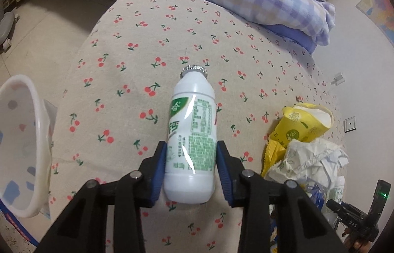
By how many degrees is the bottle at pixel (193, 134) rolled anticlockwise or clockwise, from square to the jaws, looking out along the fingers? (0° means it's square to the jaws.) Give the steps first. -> Ends: upper (194, 64); lower (191, 203)
Axis, lower to upper (right, down, forward): [0.02, -0.95, 0.30]
Fingers: [-0.05, -0.38, 0.92]
Result: 2° clockwise
